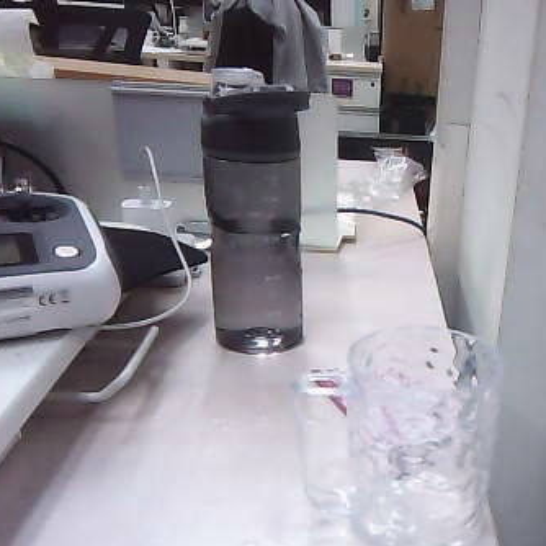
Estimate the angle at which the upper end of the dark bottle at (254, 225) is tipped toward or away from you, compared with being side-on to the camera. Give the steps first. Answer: Ends: upper (249, 85); lower (259, 354)
Axis, lower to upper (right, down, forward): (-0.01, -0.95, -0.30)
Result: Toward me by 14°.
